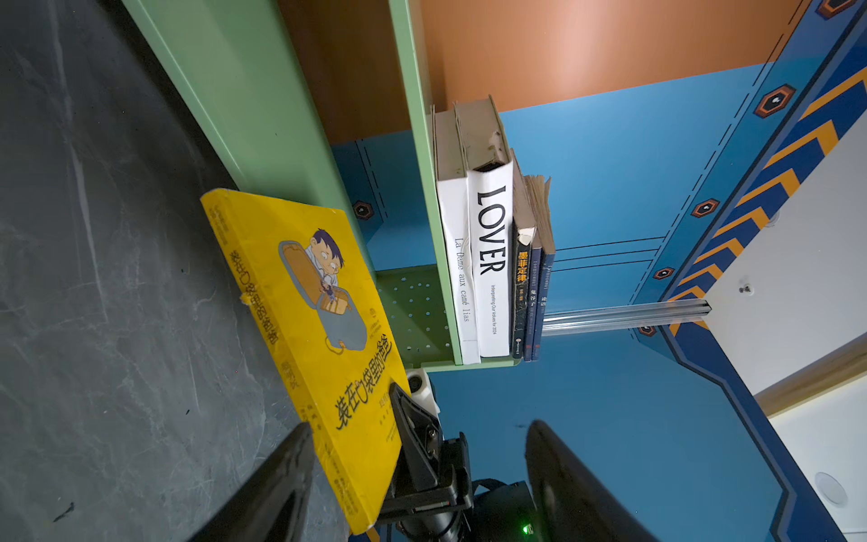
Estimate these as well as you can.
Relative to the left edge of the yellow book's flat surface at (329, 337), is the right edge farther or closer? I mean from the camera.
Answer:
Farther.
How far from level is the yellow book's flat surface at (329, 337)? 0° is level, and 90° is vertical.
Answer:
17°.
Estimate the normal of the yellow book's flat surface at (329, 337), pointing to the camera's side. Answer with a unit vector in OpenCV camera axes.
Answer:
(0.90, -0.39, -0.18)
